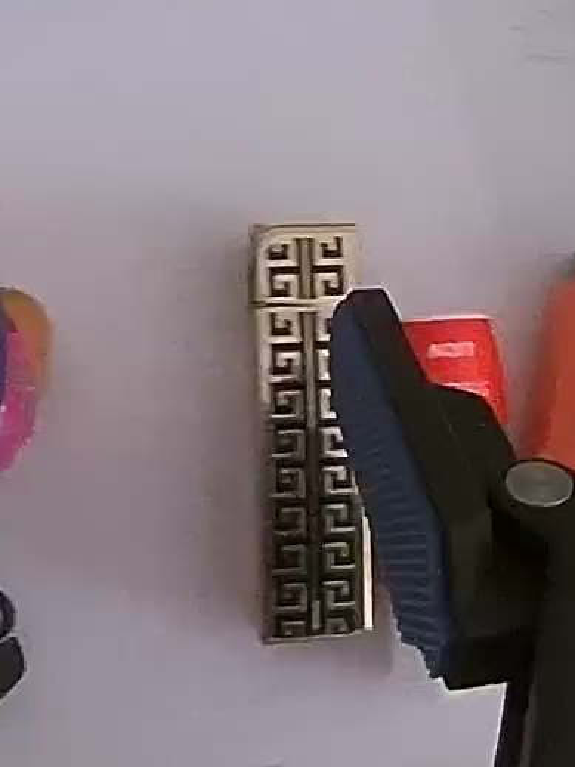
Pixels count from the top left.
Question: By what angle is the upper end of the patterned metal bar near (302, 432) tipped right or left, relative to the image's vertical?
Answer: 5 degrees left

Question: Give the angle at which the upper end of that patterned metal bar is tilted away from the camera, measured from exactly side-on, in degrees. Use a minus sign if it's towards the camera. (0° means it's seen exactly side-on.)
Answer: 1

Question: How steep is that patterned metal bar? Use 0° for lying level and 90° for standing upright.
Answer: 0 degrees

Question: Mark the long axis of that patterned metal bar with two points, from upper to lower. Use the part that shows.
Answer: (280, 222) and (319, 640)

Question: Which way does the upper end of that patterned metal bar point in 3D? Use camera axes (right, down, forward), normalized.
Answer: (-0.10, -0.99, 0.07)

